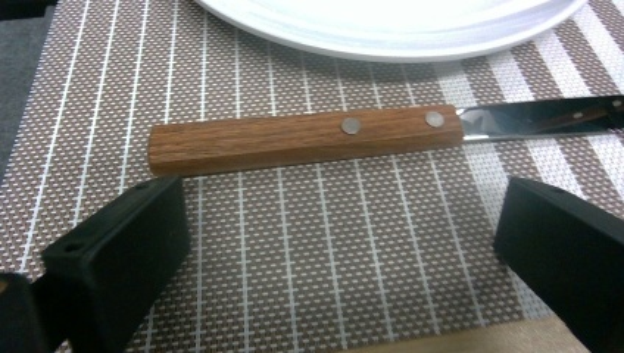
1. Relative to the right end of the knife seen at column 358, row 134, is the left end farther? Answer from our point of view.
Nope
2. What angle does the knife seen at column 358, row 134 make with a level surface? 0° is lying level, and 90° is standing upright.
4 degrees
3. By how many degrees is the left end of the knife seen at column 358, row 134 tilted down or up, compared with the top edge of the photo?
Down by 5 degrees
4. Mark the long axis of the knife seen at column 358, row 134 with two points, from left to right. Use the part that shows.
column 147, row 153 and column 623, row 111
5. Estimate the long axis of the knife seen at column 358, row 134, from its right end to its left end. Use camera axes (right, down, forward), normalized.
x=-0.98, y=0.11, z=-0.15
